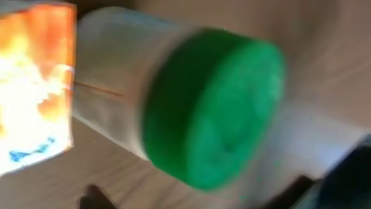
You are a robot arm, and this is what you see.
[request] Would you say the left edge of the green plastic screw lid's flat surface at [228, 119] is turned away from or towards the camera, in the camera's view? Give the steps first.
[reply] Normal (right, down, forward): x=0.79, y=0.32, z=-0.52
Result: Towards the camera
